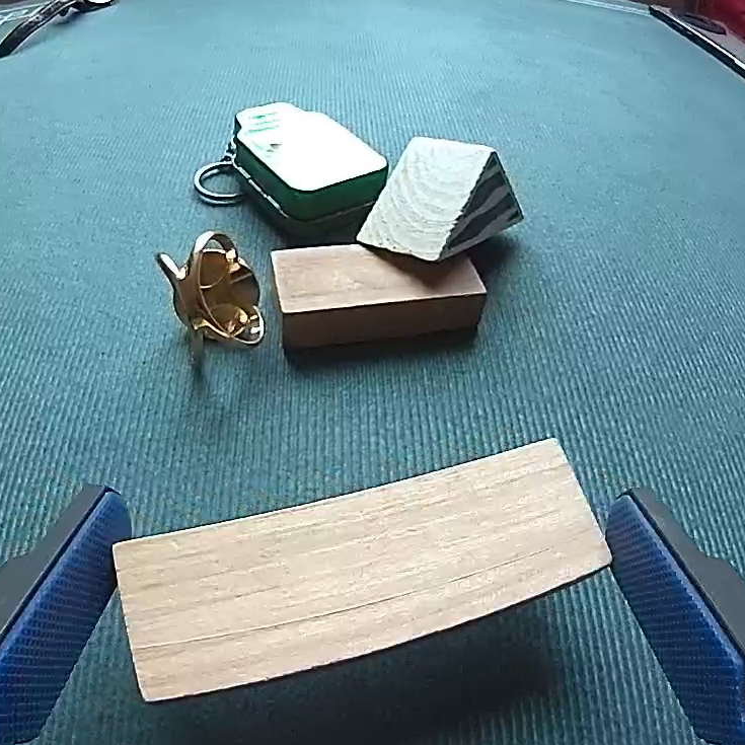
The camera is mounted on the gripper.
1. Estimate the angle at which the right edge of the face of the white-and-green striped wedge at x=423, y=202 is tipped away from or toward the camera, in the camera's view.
23° toward.
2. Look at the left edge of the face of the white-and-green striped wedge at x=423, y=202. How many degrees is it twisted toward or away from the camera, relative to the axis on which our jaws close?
25° away.
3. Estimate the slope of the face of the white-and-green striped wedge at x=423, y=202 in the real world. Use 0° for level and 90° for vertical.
33°.
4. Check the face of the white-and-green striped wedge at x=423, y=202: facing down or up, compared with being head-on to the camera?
Up.
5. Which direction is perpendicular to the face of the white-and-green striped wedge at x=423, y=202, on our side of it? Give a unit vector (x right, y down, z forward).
[-0.40, -0.32, -0.86]
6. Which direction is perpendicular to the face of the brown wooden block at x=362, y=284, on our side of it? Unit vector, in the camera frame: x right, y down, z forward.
[0.07, -0.63, -0.77]
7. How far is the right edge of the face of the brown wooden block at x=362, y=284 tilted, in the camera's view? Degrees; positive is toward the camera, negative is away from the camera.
-5
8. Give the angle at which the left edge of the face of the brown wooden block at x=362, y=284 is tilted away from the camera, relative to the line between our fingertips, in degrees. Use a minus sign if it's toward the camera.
-3
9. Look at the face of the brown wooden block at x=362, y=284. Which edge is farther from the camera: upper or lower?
Upper.
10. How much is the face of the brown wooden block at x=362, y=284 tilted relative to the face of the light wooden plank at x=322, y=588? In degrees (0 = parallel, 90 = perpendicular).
4°.
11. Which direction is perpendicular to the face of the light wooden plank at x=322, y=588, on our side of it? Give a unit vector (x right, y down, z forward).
[0.07, -0.57, -0.82]
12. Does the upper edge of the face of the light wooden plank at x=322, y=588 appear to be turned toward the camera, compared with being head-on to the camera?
Nope.
